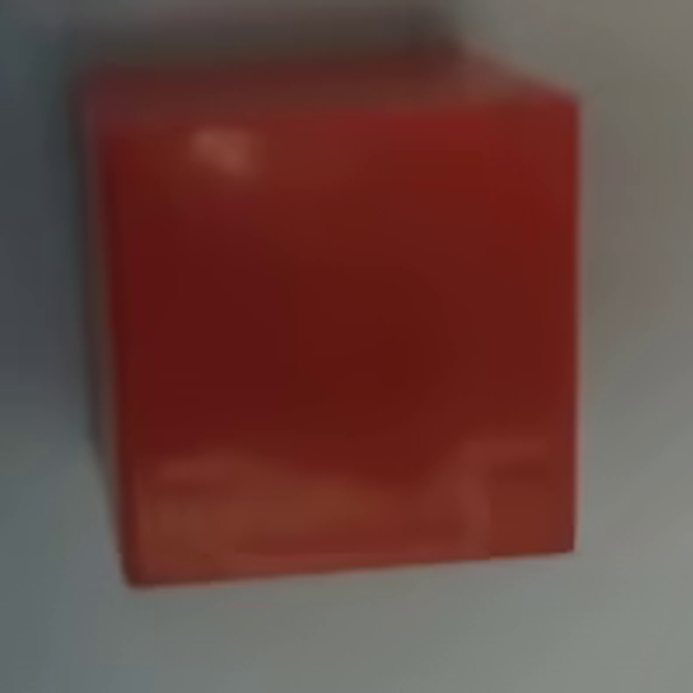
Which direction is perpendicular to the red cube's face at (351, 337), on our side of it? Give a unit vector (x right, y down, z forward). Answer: x=0.15, y=0.23, z=-0.96
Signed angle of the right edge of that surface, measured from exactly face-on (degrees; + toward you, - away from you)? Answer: -9
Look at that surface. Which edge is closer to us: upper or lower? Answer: upper
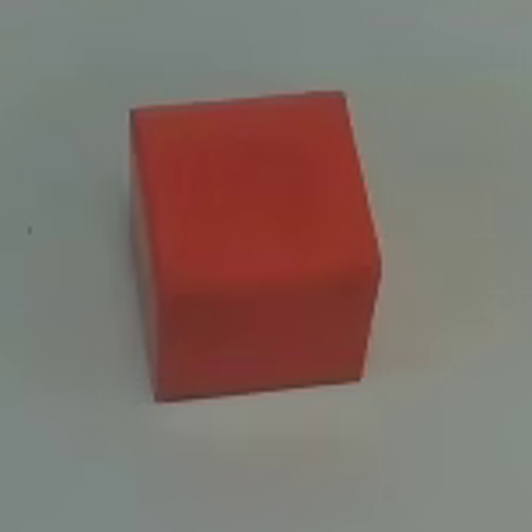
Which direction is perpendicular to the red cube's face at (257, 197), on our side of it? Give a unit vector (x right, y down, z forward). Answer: x=-0.01, y=-0.42, z=-0.91
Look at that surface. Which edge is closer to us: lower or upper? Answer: lower
